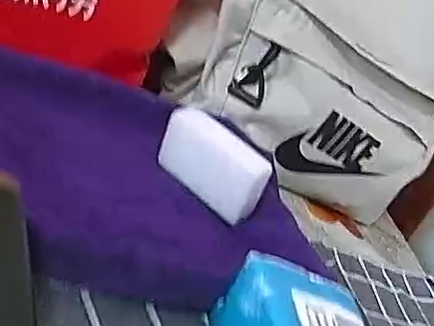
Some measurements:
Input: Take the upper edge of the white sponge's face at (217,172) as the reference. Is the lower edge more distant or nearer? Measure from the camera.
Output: More distant.
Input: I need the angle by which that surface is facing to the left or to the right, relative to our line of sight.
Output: 30 degrees left.
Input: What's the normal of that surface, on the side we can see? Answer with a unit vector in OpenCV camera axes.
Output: [-0.49, 0.25, -0.84]
